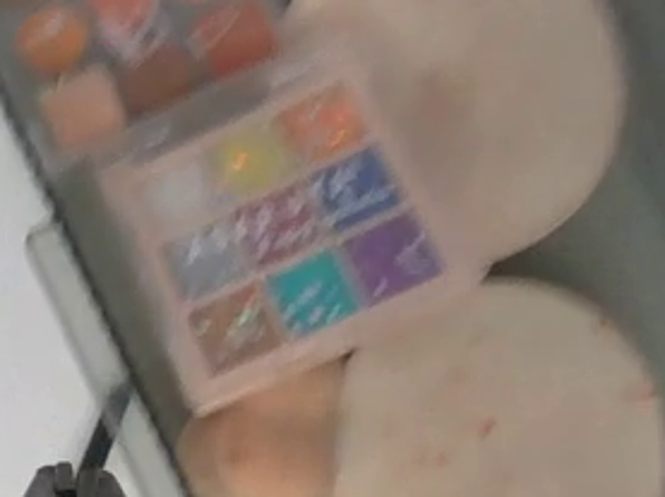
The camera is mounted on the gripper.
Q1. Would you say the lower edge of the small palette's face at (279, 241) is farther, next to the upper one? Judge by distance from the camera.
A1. No.

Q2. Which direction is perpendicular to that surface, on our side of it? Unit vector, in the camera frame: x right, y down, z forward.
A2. x=-0.09, y=-0.37, z=-0.93

